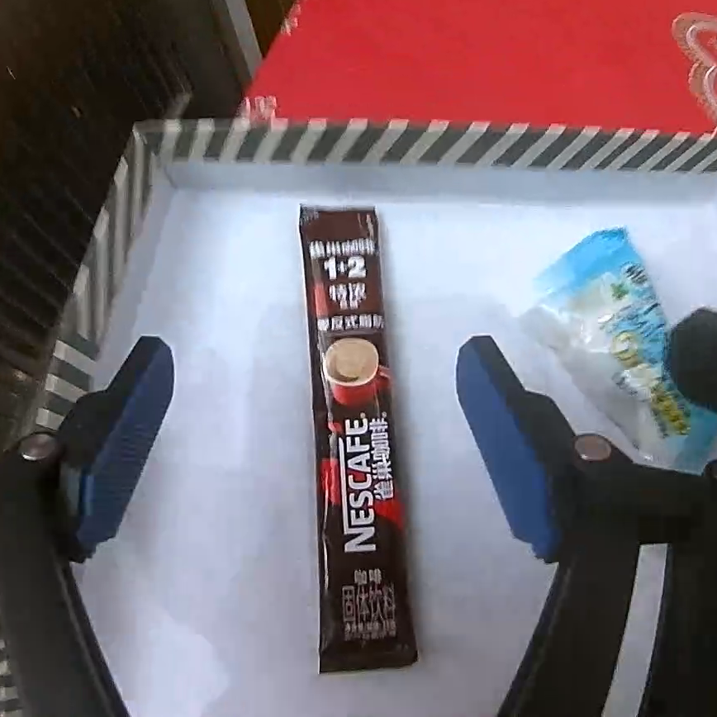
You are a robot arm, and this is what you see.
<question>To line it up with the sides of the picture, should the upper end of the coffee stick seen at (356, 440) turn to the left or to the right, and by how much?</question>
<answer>Turn it right by 3°.</answer>
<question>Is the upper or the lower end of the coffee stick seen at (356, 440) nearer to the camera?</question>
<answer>Lower.</answer>
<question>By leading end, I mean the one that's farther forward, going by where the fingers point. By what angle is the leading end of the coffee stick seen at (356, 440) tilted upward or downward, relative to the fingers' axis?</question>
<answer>Up by 42°.</answer>
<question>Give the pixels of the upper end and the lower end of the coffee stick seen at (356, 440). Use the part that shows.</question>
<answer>(339, 203) and (368, 671)</answer>
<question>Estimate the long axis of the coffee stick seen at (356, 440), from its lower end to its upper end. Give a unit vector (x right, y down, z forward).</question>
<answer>x=-0.07, y=-0.96, z=0.27</answer>
